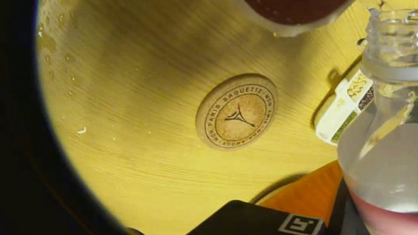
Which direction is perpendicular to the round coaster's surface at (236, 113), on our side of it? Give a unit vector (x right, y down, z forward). x=0.49, y=0.52, z=-0.70
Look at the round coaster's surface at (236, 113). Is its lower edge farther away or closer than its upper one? farther away
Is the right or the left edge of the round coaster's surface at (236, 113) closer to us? left
